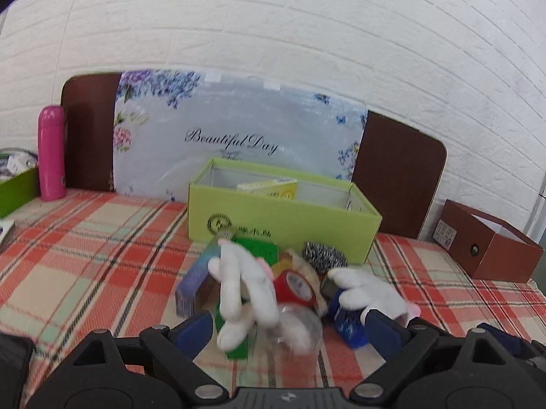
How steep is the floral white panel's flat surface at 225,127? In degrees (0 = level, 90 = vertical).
87 deg

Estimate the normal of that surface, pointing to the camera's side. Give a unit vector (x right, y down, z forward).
[0.04, 0.35, -0.94]

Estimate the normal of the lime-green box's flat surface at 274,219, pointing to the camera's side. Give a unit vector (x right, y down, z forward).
[0.00, 0.40, -0.91]

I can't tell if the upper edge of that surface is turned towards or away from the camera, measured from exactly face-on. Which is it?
towards

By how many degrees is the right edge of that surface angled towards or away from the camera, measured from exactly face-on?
0 deg

